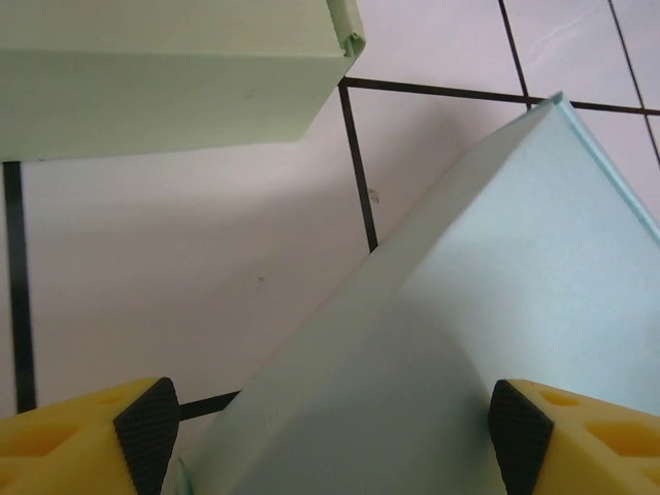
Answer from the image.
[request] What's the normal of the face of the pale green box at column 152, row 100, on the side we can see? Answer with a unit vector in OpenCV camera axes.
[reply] x=0.29, y=0.94, z=-0.18
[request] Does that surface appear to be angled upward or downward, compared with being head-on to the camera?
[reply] downward
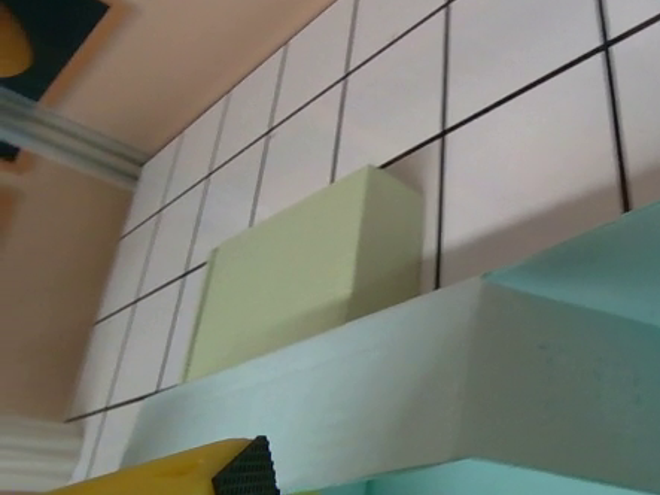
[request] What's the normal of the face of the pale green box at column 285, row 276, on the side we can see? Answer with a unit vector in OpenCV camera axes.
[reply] x=-0.79, y=-0.34, z=-0.51
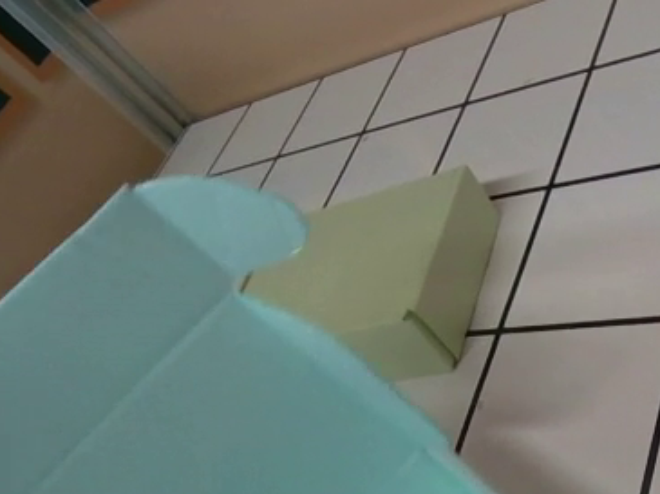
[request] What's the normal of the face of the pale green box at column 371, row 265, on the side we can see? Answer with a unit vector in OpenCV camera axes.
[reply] x=-0.63, y=-0.63, z=-0.46
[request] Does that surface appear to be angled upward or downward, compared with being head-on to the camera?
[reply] upward
